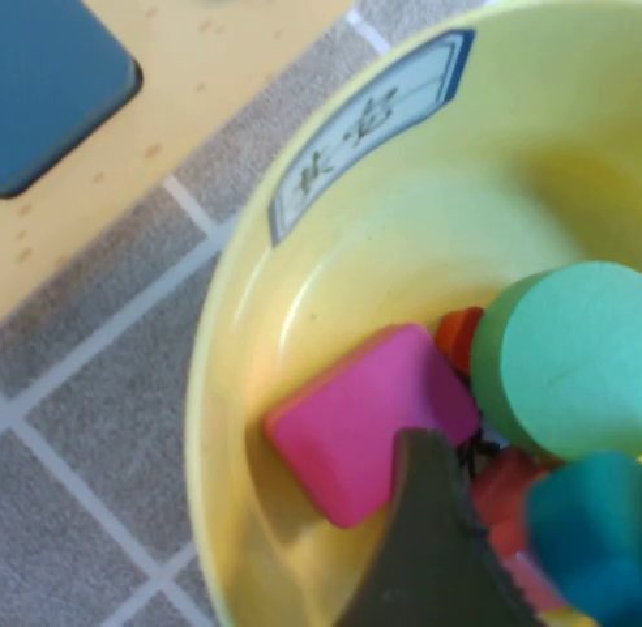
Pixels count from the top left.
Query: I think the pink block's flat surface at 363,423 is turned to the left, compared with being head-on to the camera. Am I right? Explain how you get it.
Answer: Normal (right, down, forward): (0.20, -0.13, -0.97)
Result: no
